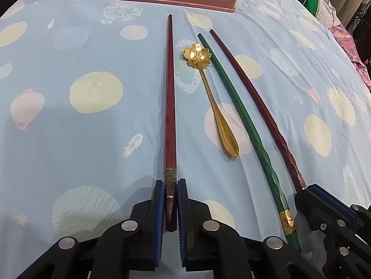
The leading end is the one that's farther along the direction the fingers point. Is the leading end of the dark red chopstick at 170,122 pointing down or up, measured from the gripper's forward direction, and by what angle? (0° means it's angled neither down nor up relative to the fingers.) Up by 44 degrees
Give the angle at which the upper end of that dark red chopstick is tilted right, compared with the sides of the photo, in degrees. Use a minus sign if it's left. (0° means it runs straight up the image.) 0
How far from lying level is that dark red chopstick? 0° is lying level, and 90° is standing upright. 2 degrees
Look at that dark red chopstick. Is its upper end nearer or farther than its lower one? Farther
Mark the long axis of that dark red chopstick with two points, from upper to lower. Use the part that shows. 170,14 and 170,231
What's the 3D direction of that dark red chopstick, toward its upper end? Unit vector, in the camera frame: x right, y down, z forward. [-0.04, -0.88, 0.48]
